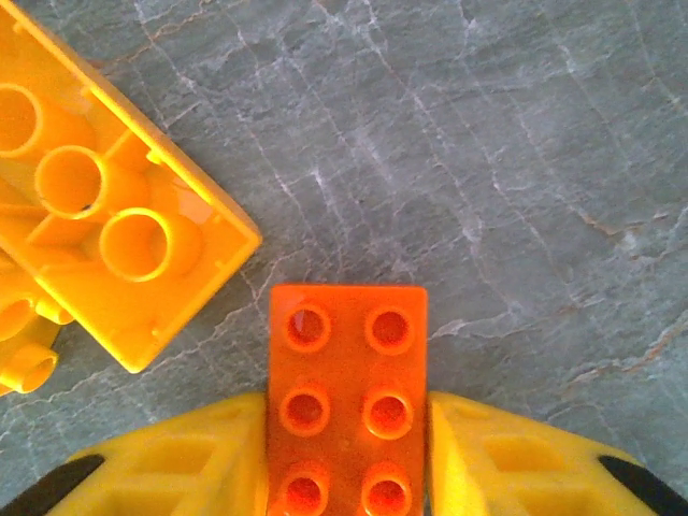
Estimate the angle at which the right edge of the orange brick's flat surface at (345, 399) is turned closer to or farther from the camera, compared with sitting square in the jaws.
1 degree closer to the camera.
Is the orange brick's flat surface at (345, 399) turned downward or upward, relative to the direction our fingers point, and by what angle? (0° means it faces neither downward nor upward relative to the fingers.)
26 degrees upward.
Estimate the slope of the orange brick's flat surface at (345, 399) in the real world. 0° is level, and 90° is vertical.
0 degrees.
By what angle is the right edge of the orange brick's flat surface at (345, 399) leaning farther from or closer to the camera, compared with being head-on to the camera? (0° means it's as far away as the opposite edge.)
1 degree closer to the camera.
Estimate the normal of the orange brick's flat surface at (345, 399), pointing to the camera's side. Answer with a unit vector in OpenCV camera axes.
[-0.02, 0.01, -1.00]
